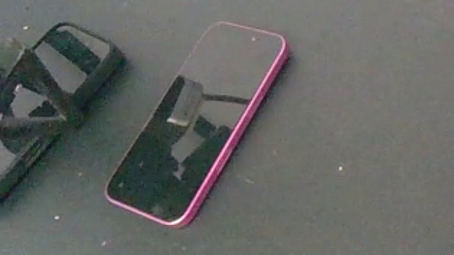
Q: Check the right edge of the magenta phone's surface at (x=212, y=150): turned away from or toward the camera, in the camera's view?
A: Toward the camera.
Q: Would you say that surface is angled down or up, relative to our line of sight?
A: Up.
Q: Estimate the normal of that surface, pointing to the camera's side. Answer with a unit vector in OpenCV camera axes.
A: [-0.49, -0.49, -0.72]
